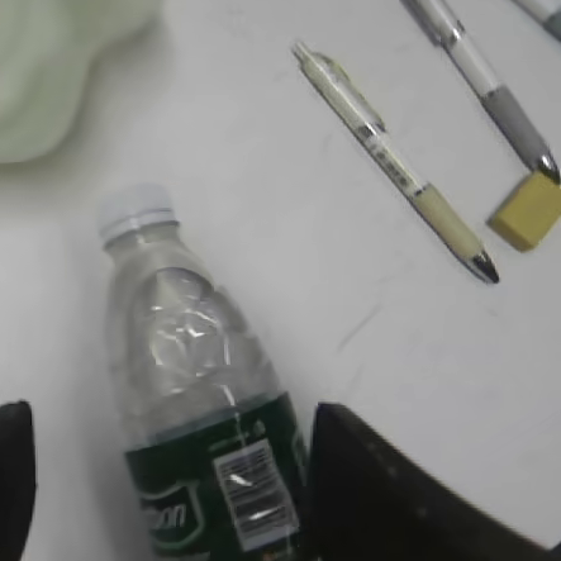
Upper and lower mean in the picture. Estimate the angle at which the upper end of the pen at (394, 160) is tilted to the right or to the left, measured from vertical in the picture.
39° to the left
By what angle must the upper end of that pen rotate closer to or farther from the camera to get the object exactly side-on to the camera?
Turn it 4° closer to the camera
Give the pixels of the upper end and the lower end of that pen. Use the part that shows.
(298, 42) and (494, 284)
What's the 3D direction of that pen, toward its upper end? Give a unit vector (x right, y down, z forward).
[-0.59, -0.81, 0.02]
